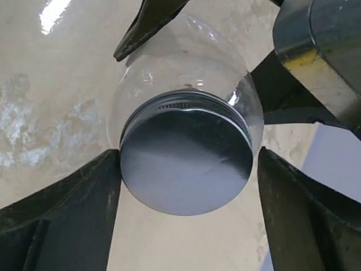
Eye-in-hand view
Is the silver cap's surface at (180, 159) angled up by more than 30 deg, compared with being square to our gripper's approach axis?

no

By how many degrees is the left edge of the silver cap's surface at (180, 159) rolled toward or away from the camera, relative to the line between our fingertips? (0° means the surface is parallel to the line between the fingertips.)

3 deg toward the camera

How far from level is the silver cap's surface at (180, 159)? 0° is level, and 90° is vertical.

41 deg

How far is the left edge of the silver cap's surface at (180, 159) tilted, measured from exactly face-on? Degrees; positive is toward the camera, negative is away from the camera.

1

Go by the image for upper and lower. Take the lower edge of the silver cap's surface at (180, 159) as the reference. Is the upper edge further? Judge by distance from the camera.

no

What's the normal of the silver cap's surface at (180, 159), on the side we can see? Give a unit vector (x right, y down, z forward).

(0.02, 0.54, -0.84)

